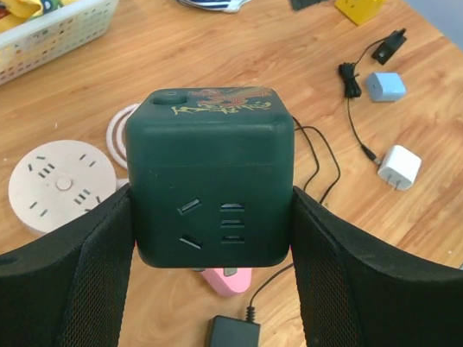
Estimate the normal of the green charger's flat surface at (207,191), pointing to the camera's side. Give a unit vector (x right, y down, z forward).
x=0.03, y=0.37, z=-0.93

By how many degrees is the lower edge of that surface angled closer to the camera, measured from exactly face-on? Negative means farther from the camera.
-24

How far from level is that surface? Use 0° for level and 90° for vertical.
49 degrees.

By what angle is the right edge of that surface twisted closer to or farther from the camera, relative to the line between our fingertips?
0 degrees.

